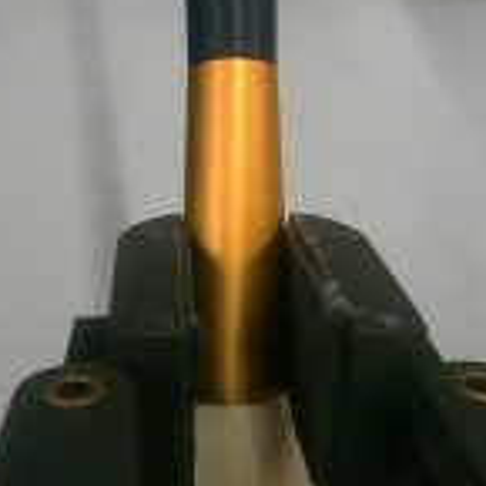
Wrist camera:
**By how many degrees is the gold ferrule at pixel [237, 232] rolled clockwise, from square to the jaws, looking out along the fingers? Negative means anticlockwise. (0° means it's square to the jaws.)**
-1

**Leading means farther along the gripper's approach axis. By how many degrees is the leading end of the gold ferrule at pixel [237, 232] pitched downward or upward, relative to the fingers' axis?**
69° upward

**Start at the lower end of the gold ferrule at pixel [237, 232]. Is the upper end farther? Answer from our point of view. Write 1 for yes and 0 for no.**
1

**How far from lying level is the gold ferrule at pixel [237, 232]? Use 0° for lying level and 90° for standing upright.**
25°

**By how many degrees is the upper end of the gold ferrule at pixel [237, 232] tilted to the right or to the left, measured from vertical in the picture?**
1° to the left

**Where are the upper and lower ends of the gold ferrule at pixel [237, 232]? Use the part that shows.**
[233, 58] and [241, 400]

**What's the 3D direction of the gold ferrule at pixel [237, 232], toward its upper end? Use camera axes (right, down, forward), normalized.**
[-0.03, -0.99, 0.13]

